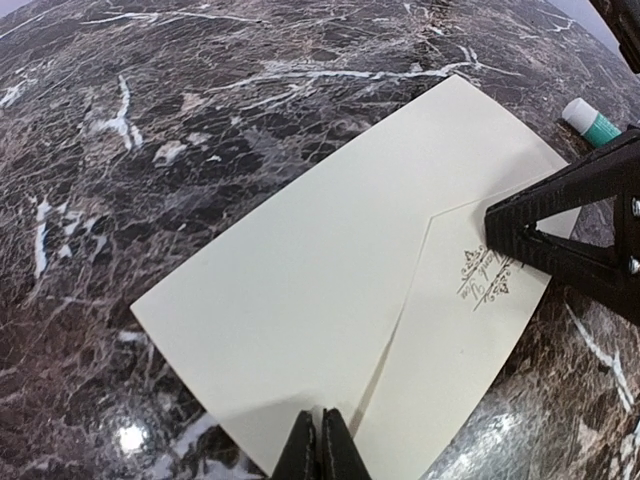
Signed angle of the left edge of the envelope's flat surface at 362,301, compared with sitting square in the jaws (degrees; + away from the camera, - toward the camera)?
-6
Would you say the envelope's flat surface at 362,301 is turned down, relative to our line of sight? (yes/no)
No
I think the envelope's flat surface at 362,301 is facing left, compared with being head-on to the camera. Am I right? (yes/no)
No
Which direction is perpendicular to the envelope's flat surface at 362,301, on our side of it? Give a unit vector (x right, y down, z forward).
x=0.10, y=-0.47, z=-0.88
